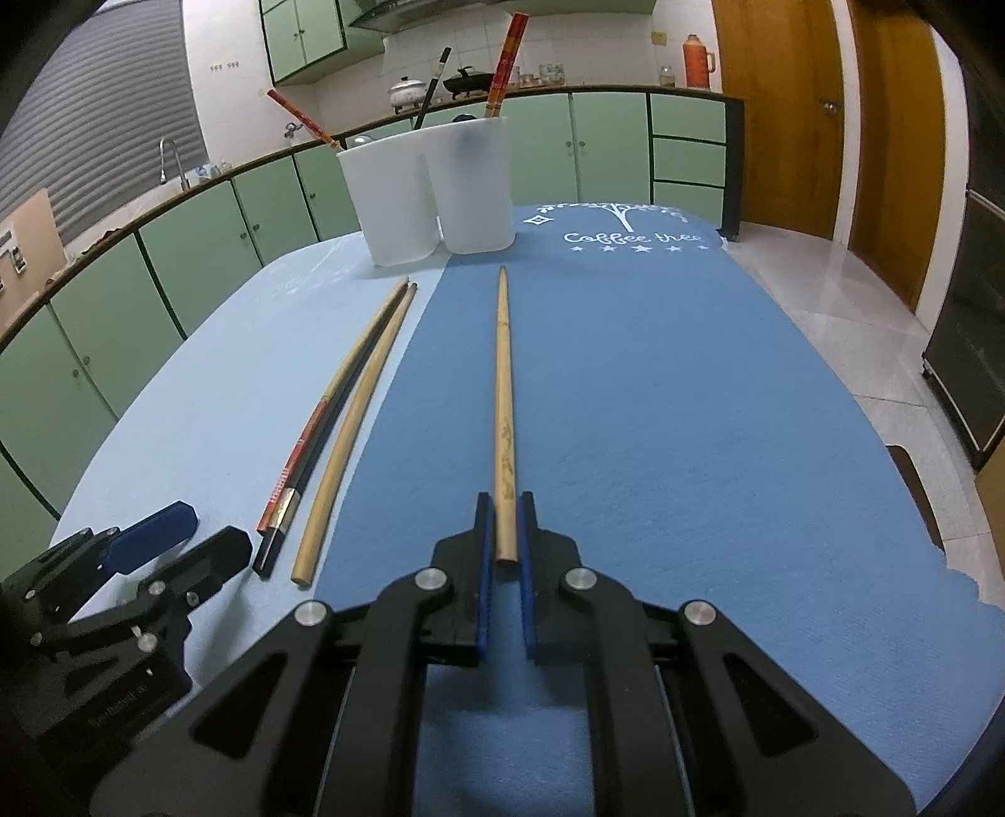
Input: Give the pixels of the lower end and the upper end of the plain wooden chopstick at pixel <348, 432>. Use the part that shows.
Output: <299, 585> and <413, 283>
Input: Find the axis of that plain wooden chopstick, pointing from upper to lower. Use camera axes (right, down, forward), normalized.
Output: x=-0.01, y=0.68, z=-0.73
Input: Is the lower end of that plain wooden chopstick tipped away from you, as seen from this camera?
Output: no
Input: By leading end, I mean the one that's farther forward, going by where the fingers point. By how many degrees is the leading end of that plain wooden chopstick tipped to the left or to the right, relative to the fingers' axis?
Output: to the right by 1°
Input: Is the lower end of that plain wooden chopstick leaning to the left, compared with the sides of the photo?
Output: yes
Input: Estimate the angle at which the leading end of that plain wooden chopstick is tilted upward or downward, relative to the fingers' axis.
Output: upward by 29°
